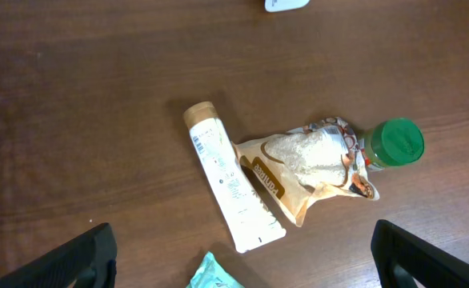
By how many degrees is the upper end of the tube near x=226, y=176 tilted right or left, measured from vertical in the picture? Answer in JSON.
{"direction": "left", "degrees": 24}
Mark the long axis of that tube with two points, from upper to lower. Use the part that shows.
x=194, y=105 and x=259, y=249
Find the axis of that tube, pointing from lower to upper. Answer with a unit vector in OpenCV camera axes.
(-0.42, -0.90, 0.16)
